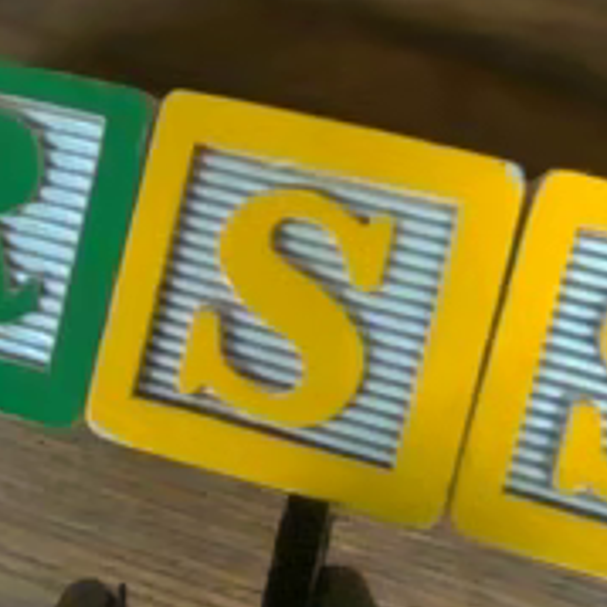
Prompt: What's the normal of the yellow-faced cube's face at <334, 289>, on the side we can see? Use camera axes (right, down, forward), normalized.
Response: [-0.09, 0.04, -1.00]

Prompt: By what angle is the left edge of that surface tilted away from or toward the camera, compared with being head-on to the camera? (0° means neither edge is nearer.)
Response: 3 deg away from the camera

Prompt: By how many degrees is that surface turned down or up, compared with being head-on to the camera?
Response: 1 deg down

